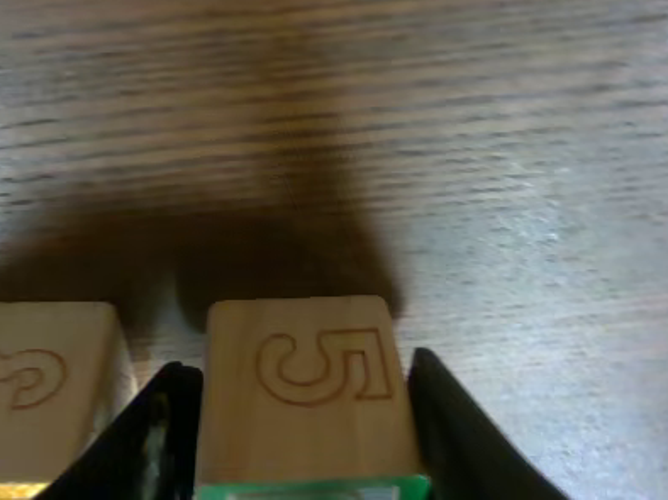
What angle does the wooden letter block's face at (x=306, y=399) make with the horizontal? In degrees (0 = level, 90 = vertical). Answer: 88 degrees
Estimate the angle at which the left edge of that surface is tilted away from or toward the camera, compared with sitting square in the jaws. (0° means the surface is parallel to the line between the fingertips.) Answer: 0 degrees
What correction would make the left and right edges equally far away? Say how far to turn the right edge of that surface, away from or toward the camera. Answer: Turn it 3 degrees toward the camera
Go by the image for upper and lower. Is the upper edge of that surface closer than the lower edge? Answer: Nope
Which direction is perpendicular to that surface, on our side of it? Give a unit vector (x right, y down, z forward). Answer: [0.07, -0.70, -0.71]
